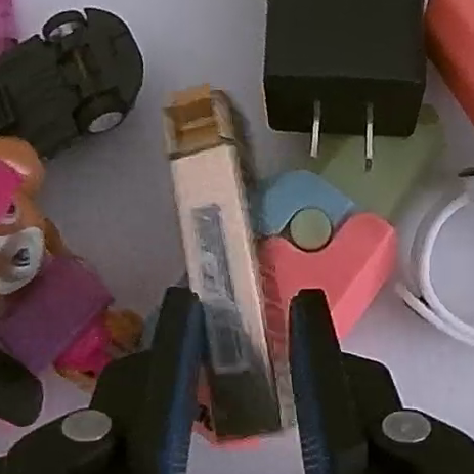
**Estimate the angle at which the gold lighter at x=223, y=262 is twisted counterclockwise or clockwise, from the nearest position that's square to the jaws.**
12° counterclockwise

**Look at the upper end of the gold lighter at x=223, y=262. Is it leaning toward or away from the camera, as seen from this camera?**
Away from the camera

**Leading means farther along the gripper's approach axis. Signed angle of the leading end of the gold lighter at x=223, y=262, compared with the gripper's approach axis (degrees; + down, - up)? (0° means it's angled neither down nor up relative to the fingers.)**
-54

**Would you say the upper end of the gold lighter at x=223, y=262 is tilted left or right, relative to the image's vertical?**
Left

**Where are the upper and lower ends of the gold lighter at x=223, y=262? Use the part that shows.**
x=195, y=87 and x=253, y=436

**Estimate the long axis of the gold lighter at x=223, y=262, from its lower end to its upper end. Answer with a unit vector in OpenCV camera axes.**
x=-0.17, y=-0.96, z=0.21

